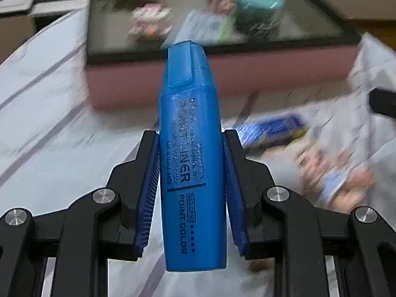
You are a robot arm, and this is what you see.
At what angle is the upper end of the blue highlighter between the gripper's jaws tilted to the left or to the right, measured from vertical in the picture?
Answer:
to the left by 2°
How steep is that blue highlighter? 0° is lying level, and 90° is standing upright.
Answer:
18°
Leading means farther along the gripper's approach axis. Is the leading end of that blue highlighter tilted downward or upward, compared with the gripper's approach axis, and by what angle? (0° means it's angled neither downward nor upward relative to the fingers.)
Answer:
upward by 40°
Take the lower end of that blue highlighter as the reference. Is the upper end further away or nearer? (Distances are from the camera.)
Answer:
further away
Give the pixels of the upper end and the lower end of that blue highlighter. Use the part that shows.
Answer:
x=186, y=41 and x=195, y=271
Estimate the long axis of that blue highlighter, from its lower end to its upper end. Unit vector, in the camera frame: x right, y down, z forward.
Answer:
x=-0.05, y=-0.95, z=0.31
